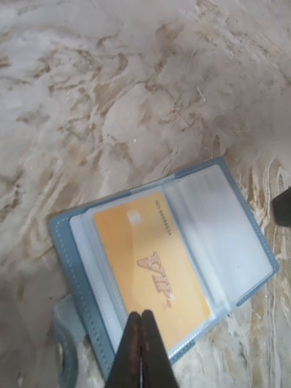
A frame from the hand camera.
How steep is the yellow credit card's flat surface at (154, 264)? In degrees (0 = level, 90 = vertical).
1 degree
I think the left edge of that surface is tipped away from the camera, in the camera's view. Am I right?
no
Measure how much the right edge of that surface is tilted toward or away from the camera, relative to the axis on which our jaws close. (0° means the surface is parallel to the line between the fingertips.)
26 degrees away
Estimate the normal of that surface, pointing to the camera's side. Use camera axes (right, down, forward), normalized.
x=0.45, y=-0.32, z=-0.83
